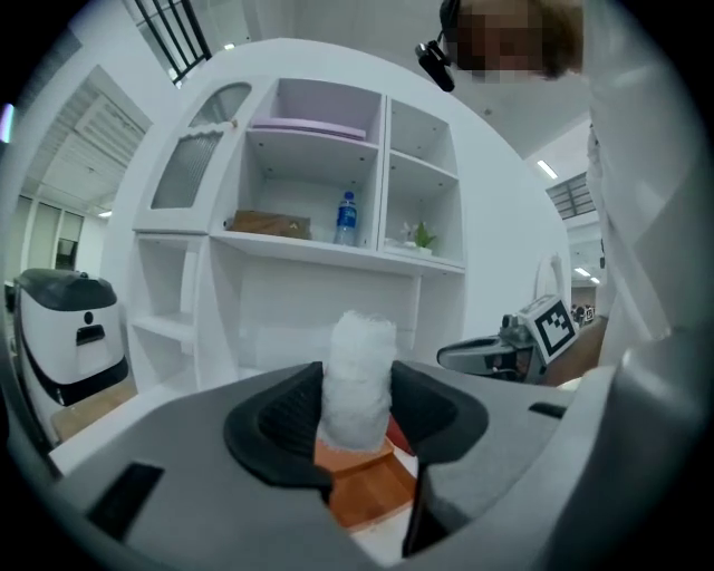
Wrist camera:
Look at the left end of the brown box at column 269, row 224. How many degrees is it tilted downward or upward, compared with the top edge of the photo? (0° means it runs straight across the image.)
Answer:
Up by 8 degrees.
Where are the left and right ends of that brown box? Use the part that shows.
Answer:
column 225, row 218 and column 311, row 230
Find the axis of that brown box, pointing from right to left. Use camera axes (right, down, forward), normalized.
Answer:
[-0.96, -0.13, -0.26]
